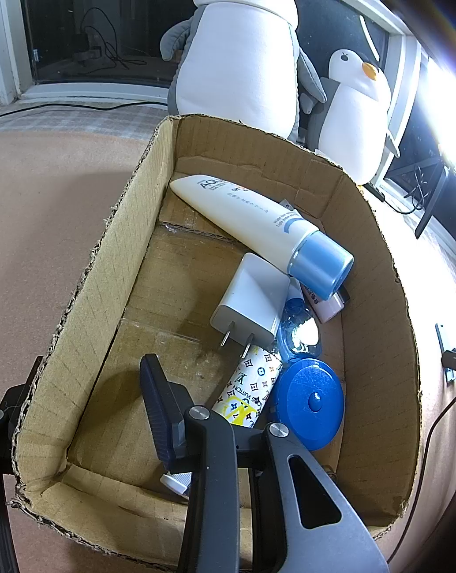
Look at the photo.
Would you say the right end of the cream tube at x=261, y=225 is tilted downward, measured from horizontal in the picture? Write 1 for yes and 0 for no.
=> 1
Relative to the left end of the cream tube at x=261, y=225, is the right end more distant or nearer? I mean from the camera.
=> nearer
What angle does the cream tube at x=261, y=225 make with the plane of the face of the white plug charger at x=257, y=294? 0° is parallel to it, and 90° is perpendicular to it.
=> 12°
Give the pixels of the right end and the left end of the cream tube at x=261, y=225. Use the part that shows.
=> x=342, y=284 and x=172, y=177
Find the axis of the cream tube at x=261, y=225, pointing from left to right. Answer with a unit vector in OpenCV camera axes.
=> (0.71, 0.58, -0.41)
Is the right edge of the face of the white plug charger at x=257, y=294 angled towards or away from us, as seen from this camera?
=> away from us
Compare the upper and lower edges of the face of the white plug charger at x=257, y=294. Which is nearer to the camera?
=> the lower edge
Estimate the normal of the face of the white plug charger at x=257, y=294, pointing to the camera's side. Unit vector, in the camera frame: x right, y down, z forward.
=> (0.34, -0.58, -0.74)
